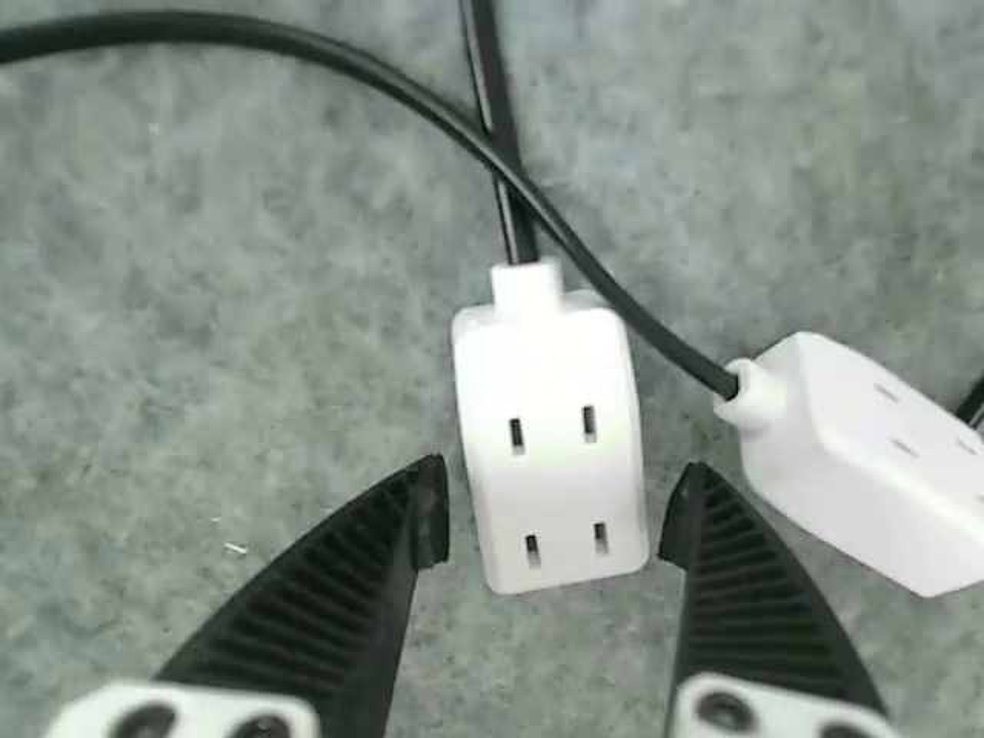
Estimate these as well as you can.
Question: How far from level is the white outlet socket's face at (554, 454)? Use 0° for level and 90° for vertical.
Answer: 5°

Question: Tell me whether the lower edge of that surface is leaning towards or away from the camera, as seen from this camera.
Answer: Away

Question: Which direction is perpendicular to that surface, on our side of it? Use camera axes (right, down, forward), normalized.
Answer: x=0.03, y=0.30, z=-0.95

